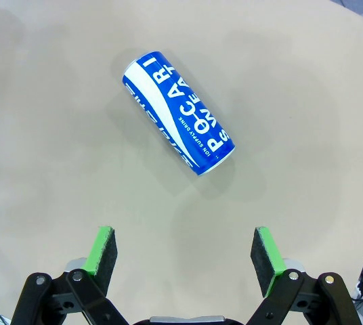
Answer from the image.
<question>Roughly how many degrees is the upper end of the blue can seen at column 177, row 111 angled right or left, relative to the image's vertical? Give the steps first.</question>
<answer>Ends: upper column 137, row 58; lower column 217, row 165
Result: 37 deg left</answer>
